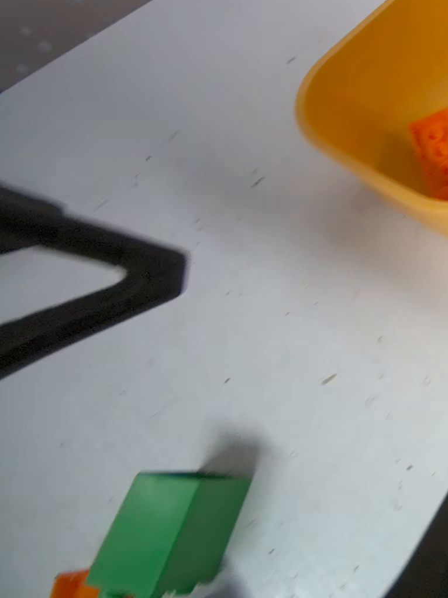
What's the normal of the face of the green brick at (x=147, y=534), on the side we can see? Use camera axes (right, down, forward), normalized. x=-0.63, y=-0.38, z=-0.68
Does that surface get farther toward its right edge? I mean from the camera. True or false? False.
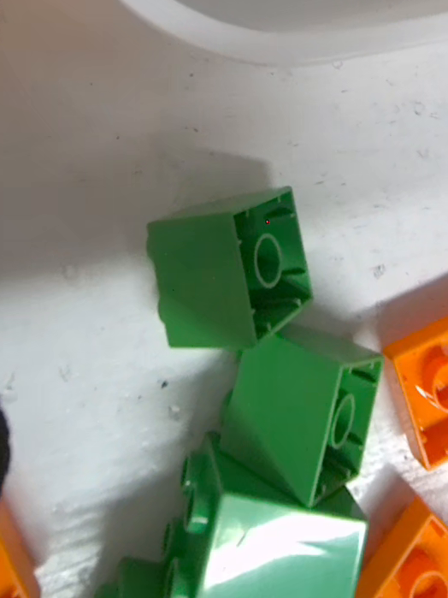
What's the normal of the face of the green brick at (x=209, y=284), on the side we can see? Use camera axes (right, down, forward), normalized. x=-0.66, y=0.33, z=-0.68
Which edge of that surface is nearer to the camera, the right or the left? Right.
